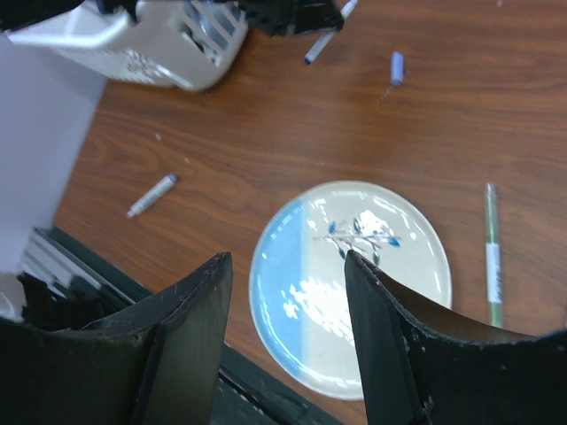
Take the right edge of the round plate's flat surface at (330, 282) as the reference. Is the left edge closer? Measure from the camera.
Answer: no
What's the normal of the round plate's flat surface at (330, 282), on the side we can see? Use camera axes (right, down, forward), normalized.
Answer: (-0.51, -0.22, -0.83)
